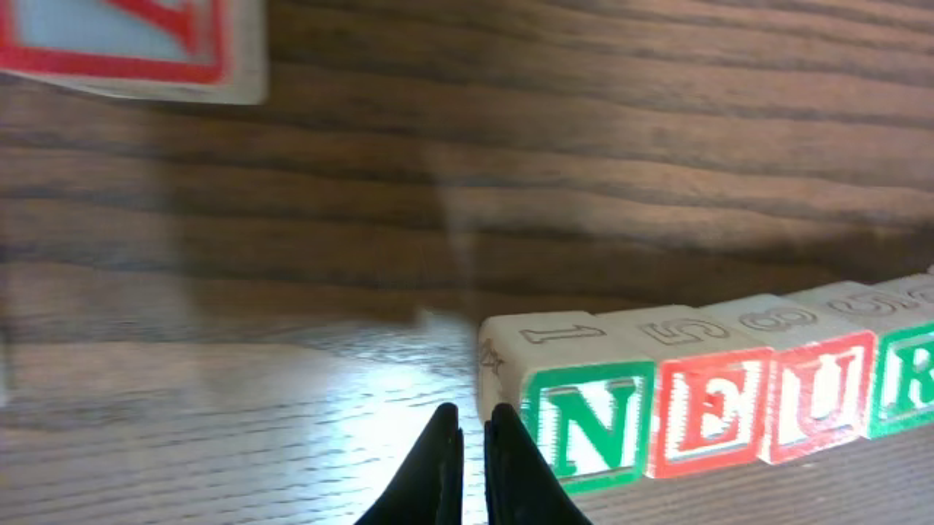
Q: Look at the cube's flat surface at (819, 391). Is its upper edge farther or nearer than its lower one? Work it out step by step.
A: Normal (right, down, forward): [0.24, 0.22, -0.95]
Result: nearer
